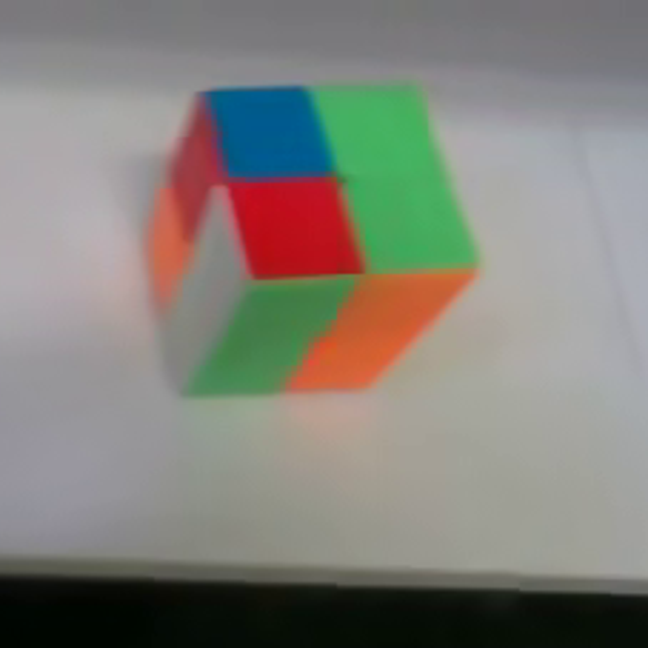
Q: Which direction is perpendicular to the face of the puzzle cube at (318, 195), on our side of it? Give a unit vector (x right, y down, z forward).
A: (0.36, -0.55, -0.76)
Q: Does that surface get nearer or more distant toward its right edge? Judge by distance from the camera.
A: More distant
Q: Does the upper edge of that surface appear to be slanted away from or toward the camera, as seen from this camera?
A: Away from the camera
